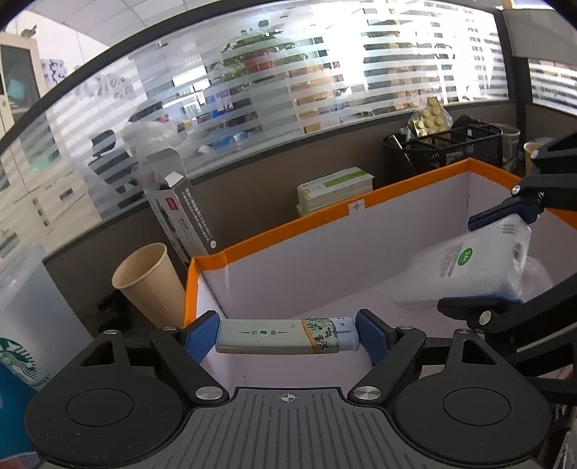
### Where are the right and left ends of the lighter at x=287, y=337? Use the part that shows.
x=359, y=332 and x=215, y=337

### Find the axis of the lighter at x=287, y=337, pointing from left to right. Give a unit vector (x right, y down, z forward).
[1.00, -0.04, 0.00]

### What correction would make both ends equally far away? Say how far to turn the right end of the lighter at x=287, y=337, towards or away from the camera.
Turn it away from the camera by 1°

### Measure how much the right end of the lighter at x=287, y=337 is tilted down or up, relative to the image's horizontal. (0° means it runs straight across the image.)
Up by 2°

